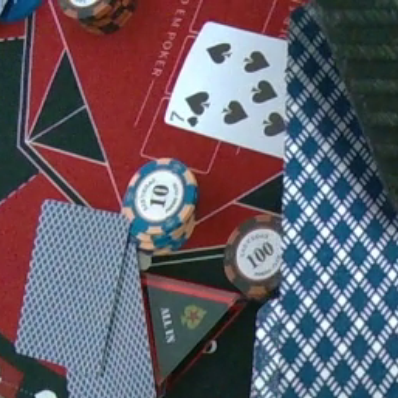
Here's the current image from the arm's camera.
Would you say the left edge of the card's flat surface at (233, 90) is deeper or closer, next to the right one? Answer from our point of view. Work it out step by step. Normal (right, down, forward): (-0.57, -0.34, -0.74)
Result: Deeper
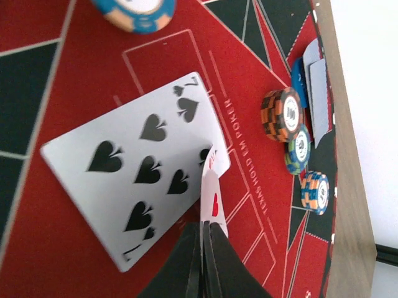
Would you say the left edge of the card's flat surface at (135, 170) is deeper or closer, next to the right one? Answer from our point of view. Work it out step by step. Normal (right, down, forward): (0.71, -0.01, -0.71)
Result: Closer
